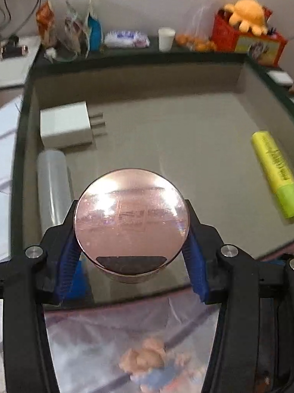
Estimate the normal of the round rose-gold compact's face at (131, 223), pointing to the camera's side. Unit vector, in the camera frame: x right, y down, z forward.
x=0.04, y=-0.33, z=-0.94

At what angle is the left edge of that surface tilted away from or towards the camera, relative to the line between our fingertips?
2° away

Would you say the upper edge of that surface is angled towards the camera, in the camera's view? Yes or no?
no

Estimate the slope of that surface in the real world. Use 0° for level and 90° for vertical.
7°

